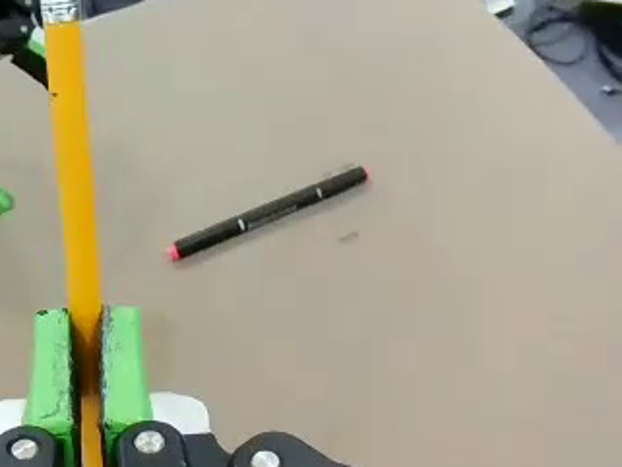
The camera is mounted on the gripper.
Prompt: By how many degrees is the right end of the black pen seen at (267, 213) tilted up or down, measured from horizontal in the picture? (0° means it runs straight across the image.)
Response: 22 degrees up.

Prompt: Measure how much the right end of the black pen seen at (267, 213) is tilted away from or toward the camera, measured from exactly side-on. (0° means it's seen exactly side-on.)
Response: 6 degrees away.

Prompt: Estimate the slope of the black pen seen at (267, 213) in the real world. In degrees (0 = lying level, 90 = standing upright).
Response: 1 degree.

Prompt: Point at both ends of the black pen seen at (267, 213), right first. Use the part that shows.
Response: (366, 172) and (168, 253)

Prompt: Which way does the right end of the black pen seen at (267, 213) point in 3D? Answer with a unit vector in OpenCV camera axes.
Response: (0.92, -0.37, 0.15)

